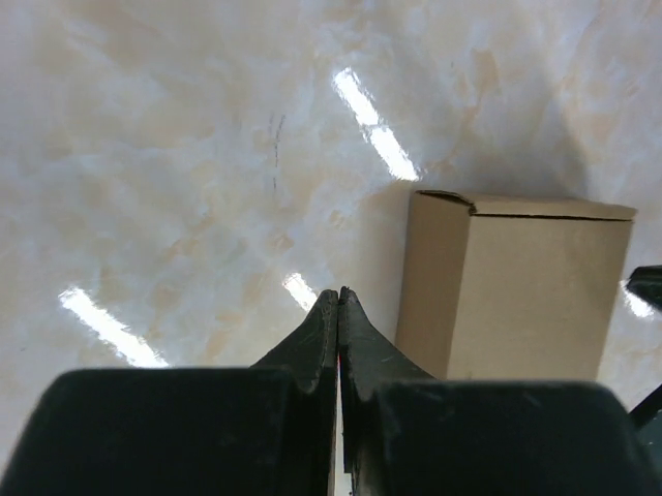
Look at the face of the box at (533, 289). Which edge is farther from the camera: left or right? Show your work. Normal (right, down, forward): x=0.26, y=0.25, z=-0.93
Result: the right edge
